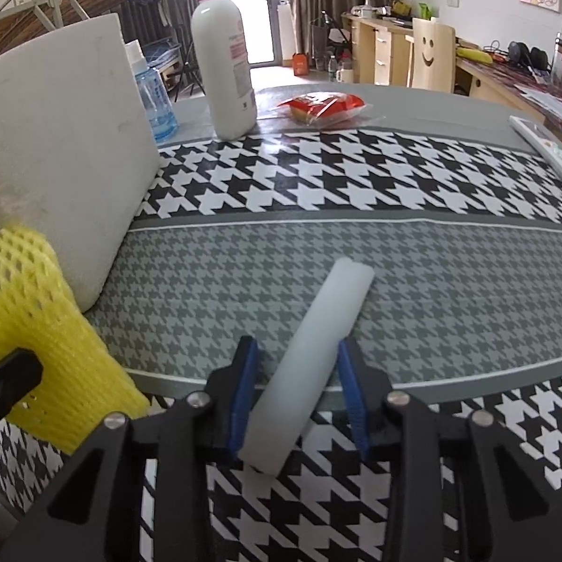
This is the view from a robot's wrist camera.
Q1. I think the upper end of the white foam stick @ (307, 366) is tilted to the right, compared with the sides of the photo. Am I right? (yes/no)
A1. Yes.

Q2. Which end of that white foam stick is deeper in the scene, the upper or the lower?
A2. Upper.

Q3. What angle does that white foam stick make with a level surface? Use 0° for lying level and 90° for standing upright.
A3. 1°.

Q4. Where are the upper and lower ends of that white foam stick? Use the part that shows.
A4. (356, 260) and (254, 469)

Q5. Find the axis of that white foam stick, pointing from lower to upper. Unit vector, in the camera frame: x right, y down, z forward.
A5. [0.46, -0.77, 0.44]

